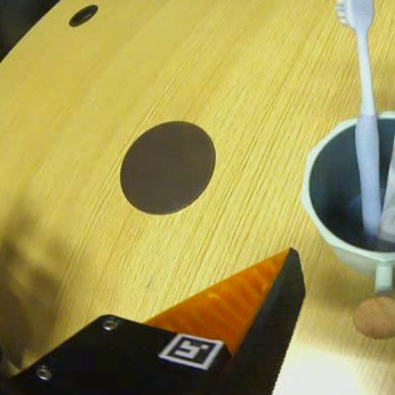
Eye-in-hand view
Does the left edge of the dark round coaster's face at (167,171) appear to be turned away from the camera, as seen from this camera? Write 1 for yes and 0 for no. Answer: 1
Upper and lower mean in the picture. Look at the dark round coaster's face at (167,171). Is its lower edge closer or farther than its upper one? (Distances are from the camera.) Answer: closer
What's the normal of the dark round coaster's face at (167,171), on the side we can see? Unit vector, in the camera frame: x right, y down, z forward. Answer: (-0.41, -0.34, -0.85)
